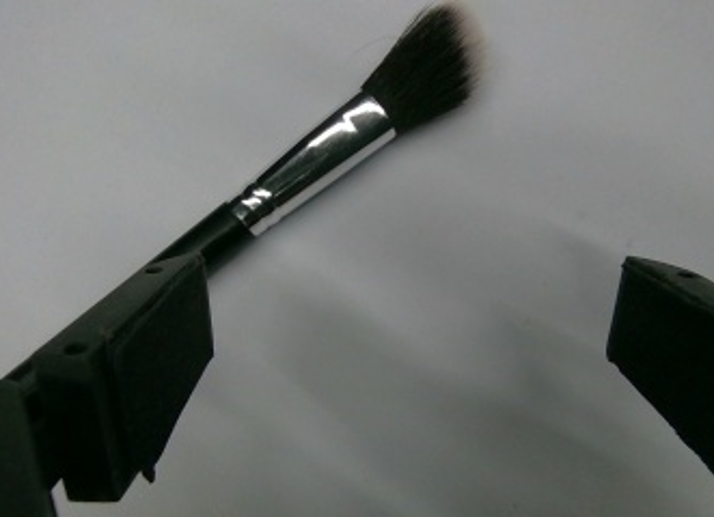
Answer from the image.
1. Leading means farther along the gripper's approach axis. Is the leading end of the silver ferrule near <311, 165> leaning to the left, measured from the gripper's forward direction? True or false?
false
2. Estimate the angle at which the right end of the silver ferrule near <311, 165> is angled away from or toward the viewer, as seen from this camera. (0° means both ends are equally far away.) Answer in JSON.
{"direction": "away", "degrees": 6}
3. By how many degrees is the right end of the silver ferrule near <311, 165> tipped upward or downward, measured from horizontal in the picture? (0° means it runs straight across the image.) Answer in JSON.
{"direction": "up", "degrees": 38}
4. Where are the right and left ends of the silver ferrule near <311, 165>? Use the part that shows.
<383, 109> and <240, 221>
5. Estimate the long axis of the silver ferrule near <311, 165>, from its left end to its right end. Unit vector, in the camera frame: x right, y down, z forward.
[0.77, -0.63, 0.05]
